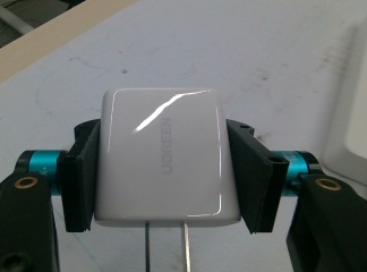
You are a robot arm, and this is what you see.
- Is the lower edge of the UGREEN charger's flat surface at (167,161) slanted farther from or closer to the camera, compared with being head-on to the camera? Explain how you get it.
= Normal (right, down, forward): (0.10, -0.37, -0.92)
Result: closer
